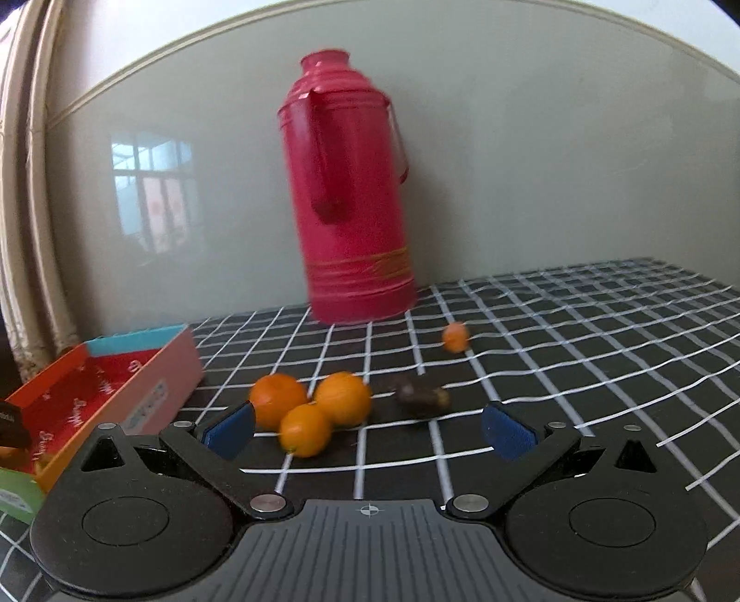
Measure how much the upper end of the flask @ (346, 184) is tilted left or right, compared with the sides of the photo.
6 deg left
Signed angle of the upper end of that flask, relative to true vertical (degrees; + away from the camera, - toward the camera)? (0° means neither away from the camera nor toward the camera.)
-2
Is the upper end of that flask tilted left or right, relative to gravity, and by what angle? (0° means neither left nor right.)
3 deg right
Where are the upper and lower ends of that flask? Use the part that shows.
(333, 48) and (361, 323)
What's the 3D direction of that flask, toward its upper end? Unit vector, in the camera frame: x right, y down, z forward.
[-0.09, -0.94, -0.32]
